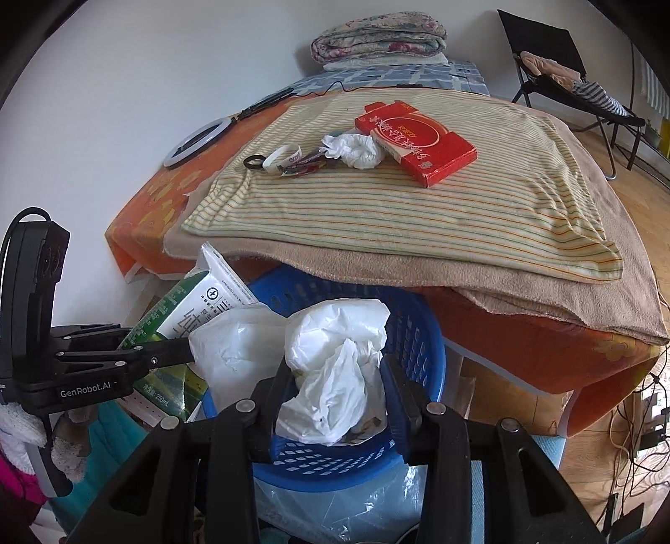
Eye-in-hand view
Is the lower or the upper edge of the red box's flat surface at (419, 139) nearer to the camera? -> Lower.
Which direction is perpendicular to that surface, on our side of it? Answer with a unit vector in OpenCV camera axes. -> (-0.29, -0.34, -0.89)
